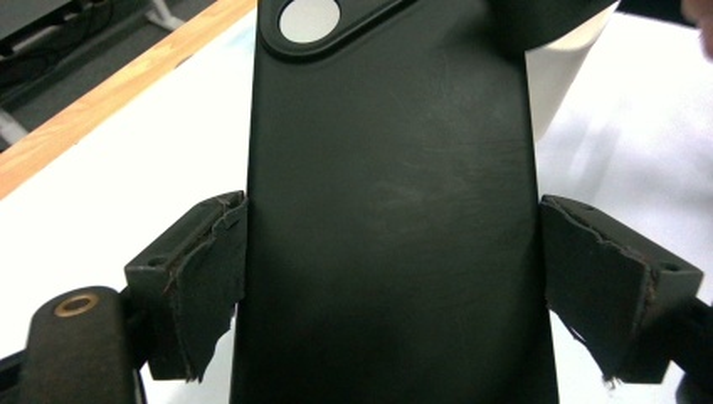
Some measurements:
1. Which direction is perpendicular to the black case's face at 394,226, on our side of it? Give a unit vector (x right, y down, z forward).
[-0.09, -0.19, -0.98]
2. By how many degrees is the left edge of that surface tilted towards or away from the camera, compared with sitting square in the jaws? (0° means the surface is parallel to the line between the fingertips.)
away by 5 degrees
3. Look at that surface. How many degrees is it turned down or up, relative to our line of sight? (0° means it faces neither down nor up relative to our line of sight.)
up by 7 degrees
